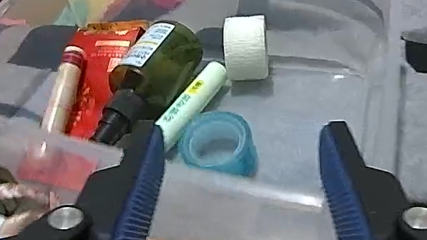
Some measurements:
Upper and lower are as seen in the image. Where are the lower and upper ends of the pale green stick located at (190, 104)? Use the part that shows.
(157, 143) and (223, 64)
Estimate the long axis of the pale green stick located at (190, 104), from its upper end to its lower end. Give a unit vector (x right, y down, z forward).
[-0.51, 0.67, -0.54]
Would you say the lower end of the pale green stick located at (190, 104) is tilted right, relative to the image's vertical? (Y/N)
N
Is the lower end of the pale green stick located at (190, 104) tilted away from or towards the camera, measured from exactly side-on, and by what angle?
33° towards the camera.
